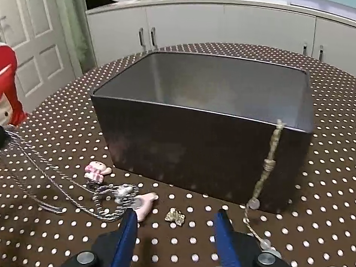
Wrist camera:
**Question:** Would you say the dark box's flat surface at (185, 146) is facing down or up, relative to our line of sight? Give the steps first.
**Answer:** Normal (right, down, forward): [-0.42, 0.57, -0.71]
Result: Down

